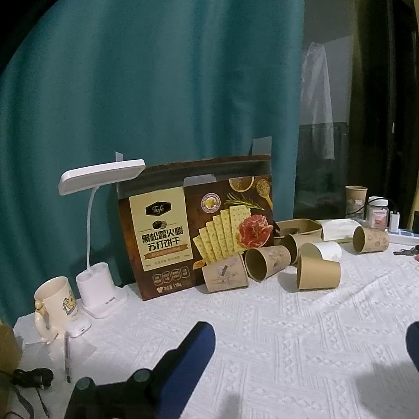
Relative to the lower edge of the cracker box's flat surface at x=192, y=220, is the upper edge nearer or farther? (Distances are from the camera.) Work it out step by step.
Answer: Normal (right, down, forward): (0.25, 0.17, -0.95)
Result: Nearer
